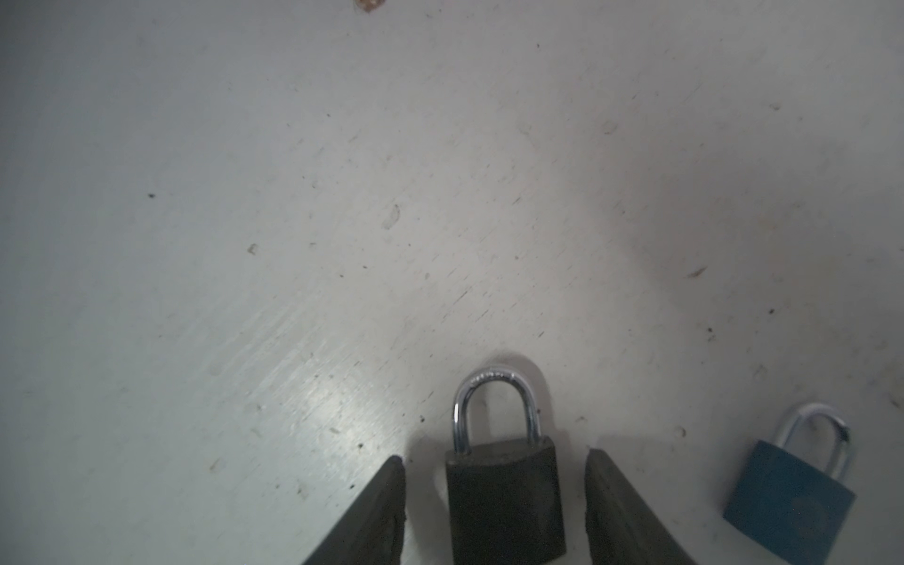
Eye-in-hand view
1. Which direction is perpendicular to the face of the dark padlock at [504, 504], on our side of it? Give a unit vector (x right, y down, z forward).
x=-0.13, y=-0.12, z=-0.99
